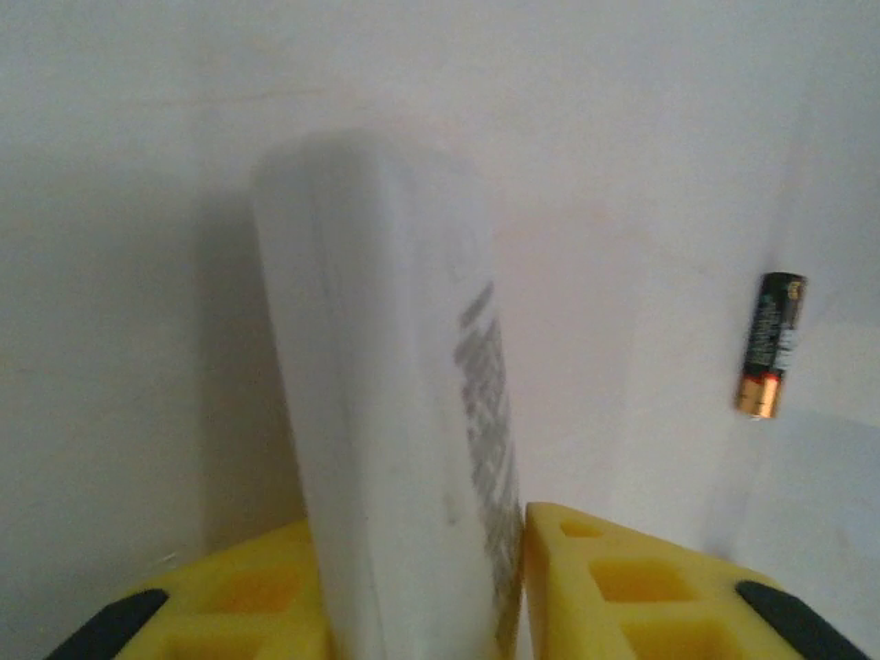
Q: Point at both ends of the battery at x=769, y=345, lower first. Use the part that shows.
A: x=754, y=417 and x=785, y=272
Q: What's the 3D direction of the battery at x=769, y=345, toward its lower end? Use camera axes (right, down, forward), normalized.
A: x=-0.20, y=0.98, z=0.02
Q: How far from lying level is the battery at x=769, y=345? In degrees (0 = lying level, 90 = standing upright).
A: 0 degrees.
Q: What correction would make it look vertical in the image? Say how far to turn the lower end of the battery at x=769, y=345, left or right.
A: Turn it 12 degrees right.
